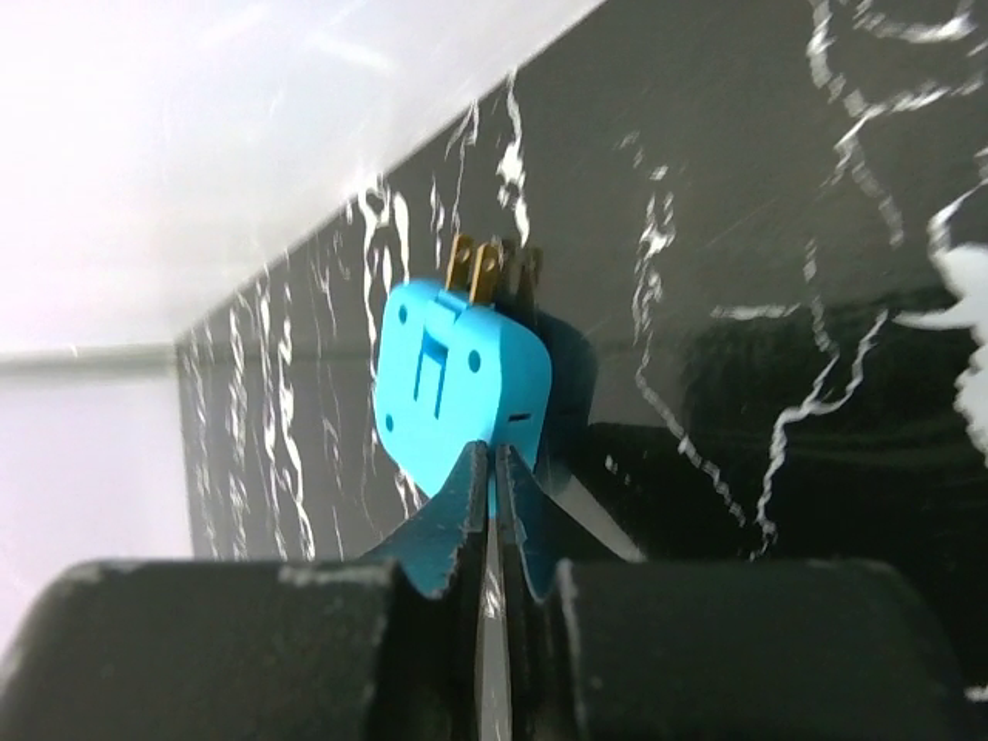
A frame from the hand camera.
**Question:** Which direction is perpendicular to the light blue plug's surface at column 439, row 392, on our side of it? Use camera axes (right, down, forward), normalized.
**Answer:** (-0.83, 0.04, -0.56)

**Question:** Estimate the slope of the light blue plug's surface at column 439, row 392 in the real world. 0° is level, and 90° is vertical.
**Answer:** 2 deg

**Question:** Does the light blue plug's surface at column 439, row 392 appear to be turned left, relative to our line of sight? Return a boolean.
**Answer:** true

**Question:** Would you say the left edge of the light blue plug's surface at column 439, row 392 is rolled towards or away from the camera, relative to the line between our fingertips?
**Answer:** away

